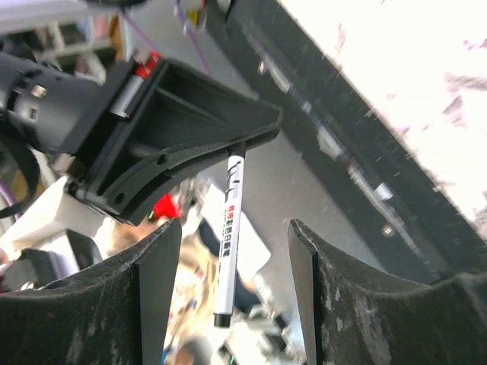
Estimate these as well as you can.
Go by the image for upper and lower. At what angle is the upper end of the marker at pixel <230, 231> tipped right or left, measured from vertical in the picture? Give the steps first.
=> Ends: upper <237, 142>; lower <223, 327>
Result: 5° right
